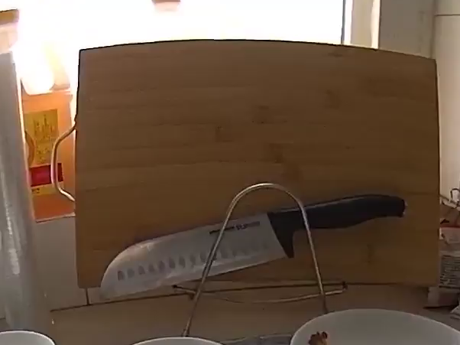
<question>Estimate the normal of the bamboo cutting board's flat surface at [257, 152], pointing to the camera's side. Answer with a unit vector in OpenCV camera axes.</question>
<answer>(0.04, -0.18, -0.98)</answer>
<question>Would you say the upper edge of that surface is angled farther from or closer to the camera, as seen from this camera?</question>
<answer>Farther from the camera</answer>
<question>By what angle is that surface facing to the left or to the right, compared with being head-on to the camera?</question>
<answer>5 deg to the right</answer>
